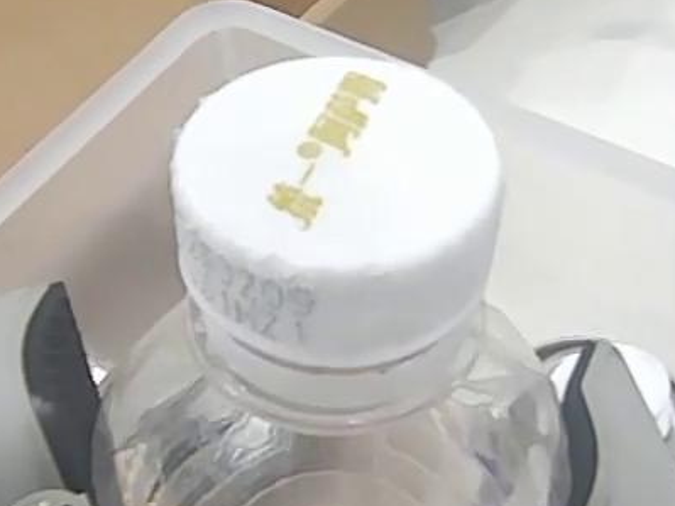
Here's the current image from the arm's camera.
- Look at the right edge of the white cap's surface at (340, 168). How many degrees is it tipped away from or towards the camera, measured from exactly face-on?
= away by 2°
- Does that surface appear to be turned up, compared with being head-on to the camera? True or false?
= true
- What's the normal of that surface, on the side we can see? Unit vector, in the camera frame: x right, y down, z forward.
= [0.02, -0.63, -0.78]
